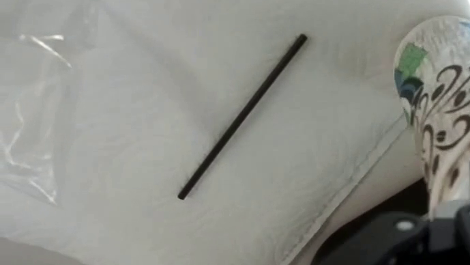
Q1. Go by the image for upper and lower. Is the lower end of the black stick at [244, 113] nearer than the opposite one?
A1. Nope.

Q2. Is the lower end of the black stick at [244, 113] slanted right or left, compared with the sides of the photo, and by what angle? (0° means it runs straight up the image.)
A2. 38 deg left.

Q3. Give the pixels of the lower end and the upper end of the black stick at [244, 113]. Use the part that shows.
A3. [178, 198] and [304, 34]

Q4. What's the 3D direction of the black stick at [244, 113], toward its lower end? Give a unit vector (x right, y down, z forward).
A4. [-0.53, 0.74, 0.42]

